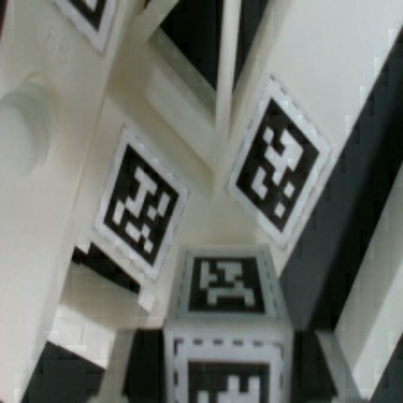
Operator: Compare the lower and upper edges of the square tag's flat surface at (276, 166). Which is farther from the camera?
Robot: Lower
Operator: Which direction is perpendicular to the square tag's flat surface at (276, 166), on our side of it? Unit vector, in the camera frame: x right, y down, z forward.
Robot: [-0.03, 0.41, -0.91]
